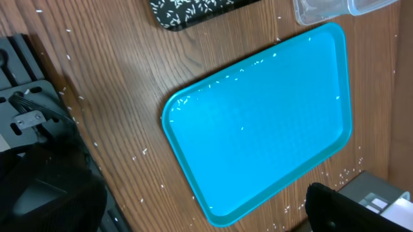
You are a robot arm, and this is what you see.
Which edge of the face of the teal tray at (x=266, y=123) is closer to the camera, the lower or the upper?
upper

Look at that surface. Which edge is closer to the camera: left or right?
left

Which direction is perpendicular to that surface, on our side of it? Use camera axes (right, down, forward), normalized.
x=0.39, y=0.25, z=-0.89

